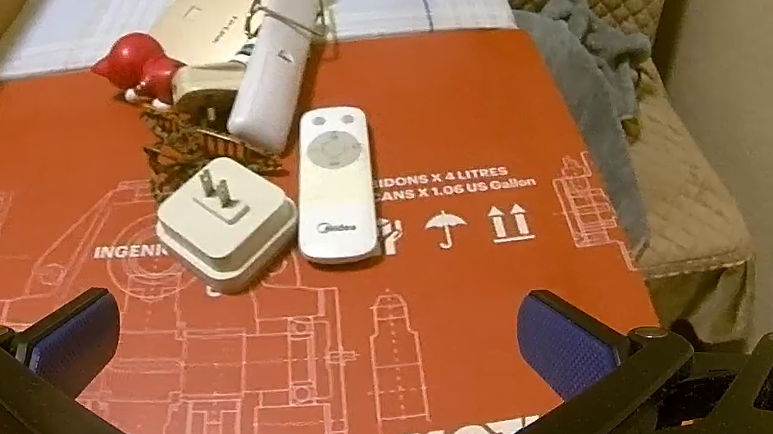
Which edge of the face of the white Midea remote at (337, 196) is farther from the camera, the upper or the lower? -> upper
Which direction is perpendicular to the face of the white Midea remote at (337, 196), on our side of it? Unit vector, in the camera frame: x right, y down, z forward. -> (-0.01, -0.62, -0.79)
